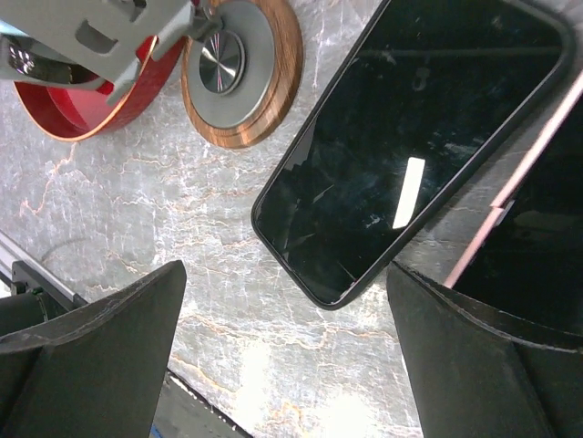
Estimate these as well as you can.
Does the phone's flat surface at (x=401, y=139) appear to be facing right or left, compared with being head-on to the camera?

Left.

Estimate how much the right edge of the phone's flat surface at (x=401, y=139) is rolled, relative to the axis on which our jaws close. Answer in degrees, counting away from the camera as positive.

-37

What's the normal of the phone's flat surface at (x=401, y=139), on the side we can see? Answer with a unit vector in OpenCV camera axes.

[-0.59, 0.06, -0.81]

